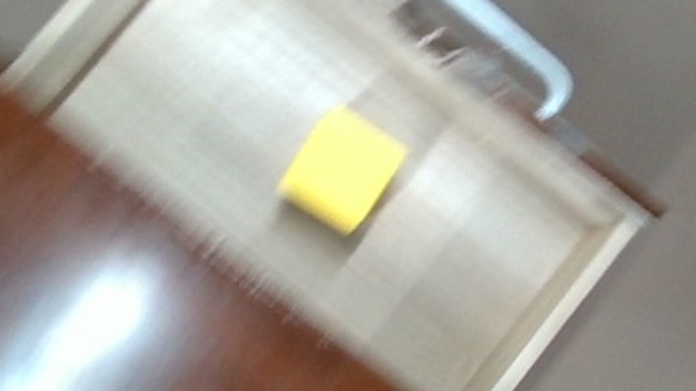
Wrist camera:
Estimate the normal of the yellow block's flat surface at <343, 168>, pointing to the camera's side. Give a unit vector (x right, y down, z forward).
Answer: x=0.00, y=-0.19, z=-0.98
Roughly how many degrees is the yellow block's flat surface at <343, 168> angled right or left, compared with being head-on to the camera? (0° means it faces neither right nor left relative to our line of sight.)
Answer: Left by 1 degree.
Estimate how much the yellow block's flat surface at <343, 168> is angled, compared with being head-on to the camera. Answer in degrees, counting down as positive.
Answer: -13
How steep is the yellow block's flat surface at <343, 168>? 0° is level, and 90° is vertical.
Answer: 15 degrees.
